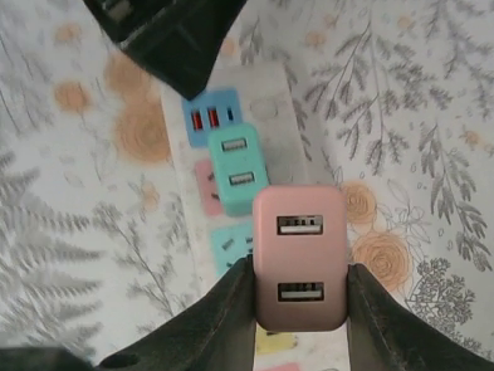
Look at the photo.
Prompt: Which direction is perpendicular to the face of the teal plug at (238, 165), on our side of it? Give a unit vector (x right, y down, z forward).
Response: [0.00, -0.22, -0.98]

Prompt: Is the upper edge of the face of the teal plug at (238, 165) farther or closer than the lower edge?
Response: farther

